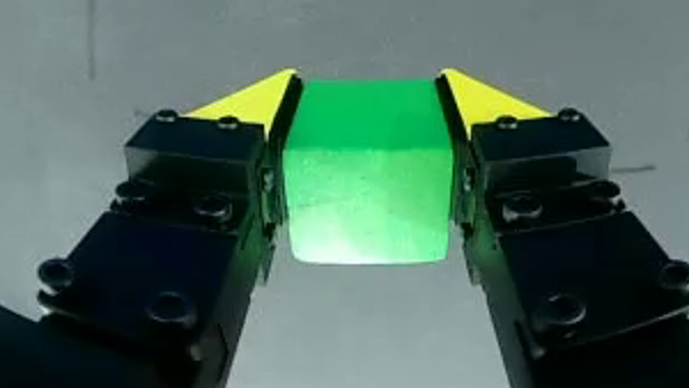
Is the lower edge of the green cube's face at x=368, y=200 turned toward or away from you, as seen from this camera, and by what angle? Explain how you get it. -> Normal (right, down, forward): (-0.13, 0.38, -0.91)
Result: 23 deg away
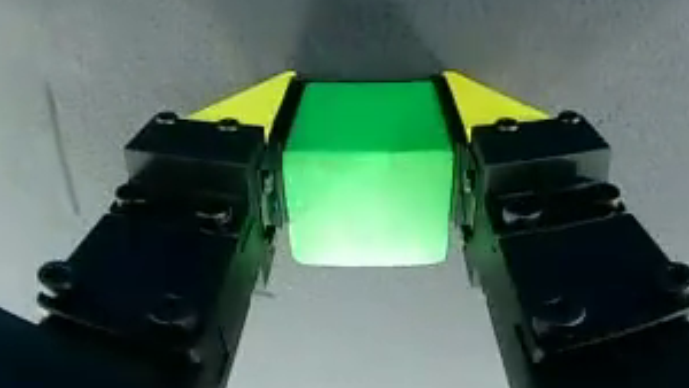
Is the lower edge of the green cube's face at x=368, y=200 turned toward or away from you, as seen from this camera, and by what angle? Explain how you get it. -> Normal (right, down, forward): (-0.09, 0.47, -0.88)
Result: 29 deg away
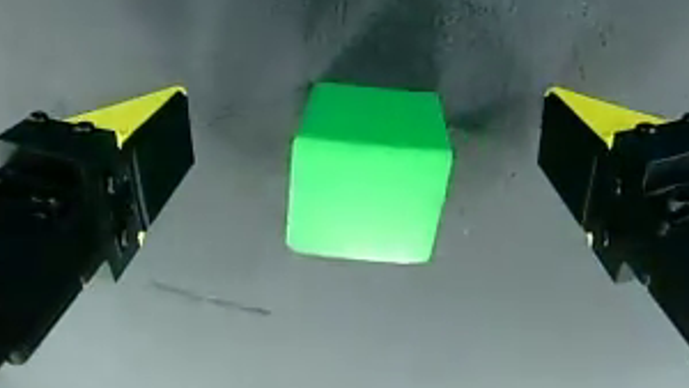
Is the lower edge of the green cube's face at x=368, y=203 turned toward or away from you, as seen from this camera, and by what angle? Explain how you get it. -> Normal (right, down, forward): (-0.08, 0.58, -0.81)
Result: 36 deg away
